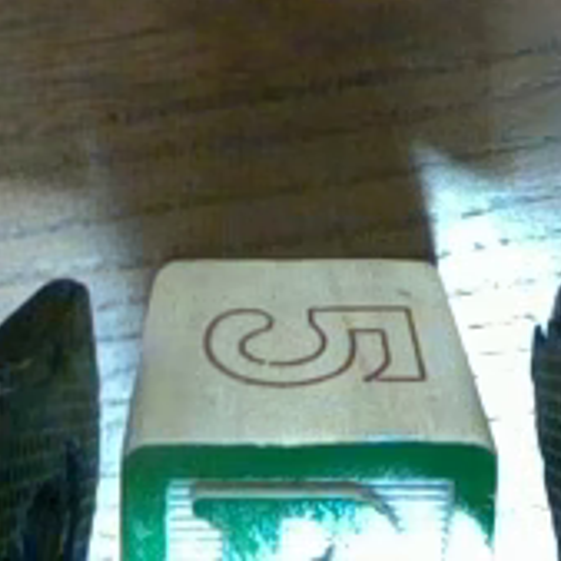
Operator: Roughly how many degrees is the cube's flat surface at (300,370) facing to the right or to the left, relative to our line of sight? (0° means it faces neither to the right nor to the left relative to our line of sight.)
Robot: 0°
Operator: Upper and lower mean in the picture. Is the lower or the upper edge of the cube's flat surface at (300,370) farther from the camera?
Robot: the upper edge
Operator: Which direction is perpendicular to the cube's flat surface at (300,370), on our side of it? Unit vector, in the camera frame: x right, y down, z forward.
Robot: x=-0.01, y=-0.86, z=-0.51
